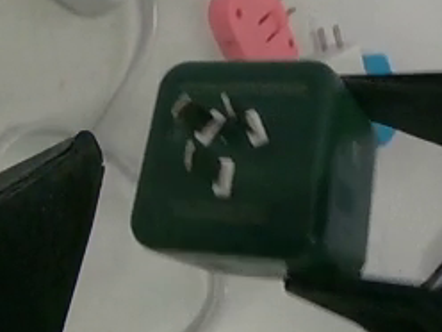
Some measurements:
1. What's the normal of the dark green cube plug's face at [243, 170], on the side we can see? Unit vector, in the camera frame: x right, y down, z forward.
x=-0.36, y=-0.25, z=-0.90
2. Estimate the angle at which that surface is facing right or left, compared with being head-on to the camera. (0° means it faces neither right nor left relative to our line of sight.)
20° left
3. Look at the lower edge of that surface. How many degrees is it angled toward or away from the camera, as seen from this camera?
15° toward
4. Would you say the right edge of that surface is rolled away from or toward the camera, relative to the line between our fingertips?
toward
